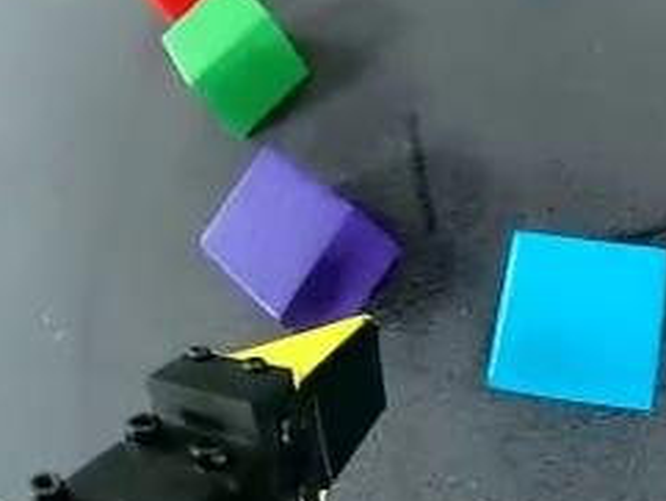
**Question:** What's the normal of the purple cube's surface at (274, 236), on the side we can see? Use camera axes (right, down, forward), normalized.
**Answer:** (-0.41, -0.27, -0.87)

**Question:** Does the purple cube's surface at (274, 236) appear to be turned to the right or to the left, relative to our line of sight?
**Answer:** to the left

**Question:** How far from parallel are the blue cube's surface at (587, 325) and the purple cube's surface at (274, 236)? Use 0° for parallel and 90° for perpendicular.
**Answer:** 1 degree

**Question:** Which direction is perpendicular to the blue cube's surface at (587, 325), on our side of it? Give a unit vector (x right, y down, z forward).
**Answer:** (-0.44, -0.26, -0.86)

